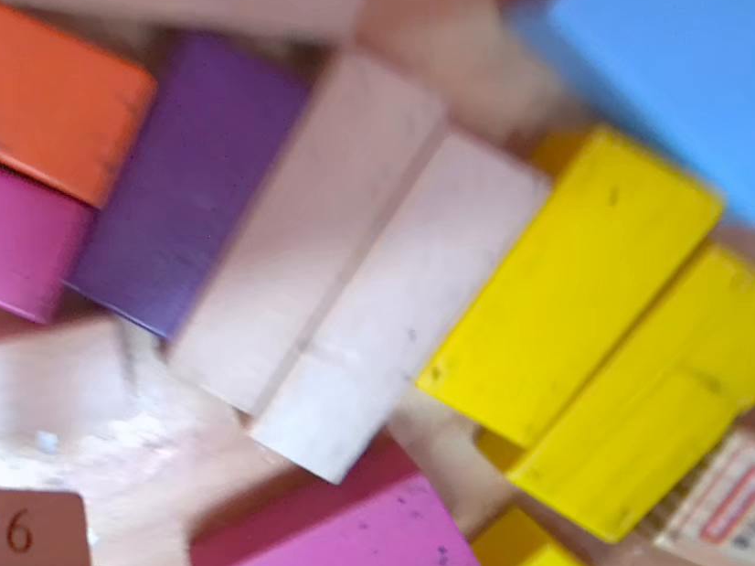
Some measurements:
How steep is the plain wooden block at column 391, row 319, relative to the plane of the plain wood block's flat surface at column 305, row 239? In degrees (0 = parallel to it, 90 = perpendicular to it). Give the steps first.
Ends: lower column 286, row 463; upper column 511, row 154
Axis, upper to lower (right, down, forward): [-0.55, 0.84, 0.03]
Other normal: [0.35, 0.27, -0.90]
Result: 0 deg

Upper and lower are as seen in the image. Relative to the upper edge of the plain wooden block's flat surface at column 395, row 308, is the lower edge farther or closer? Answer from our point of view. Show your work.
Normal (right, down, forward): [0.36, 0.27, -0.90]
Result: Farther

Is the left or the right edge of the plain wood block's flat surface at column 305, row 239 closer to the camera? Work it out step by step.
Normal (right, down, forward): [0.35, 0.27, -0.90]
Result: Left

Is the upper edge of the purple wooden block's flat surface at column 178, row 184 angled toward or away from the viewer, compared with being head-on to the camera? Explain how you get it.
Normal (right, down, forward): [0.37, 0.28, -0.88]
Result: Toward

